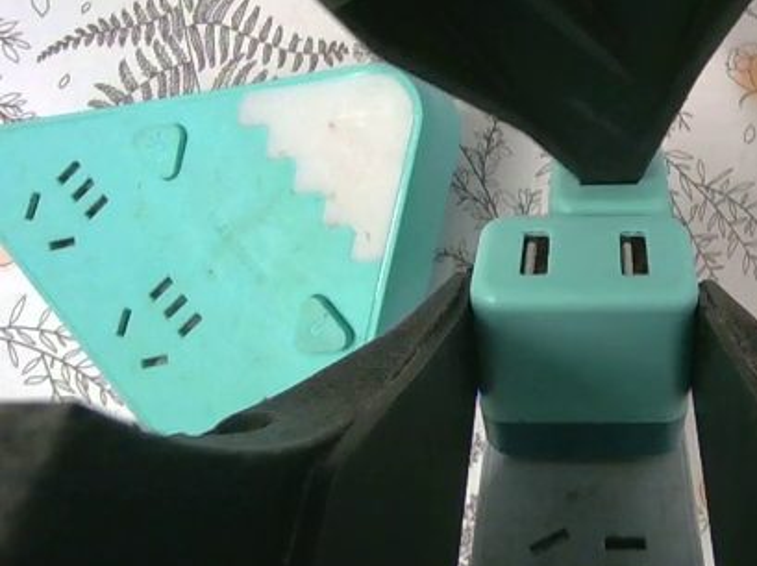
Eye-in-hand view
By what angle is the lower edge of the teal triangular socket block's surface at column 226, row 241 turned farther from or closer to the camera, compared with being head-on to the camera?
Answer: 1 degree farther from the camera
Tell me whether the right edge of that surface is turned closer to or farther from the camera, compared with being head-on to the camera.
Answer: Closer to the camera
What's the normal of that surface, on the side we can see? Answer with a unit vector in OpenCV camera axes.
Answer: [-0.40, 0.07, -0.91]
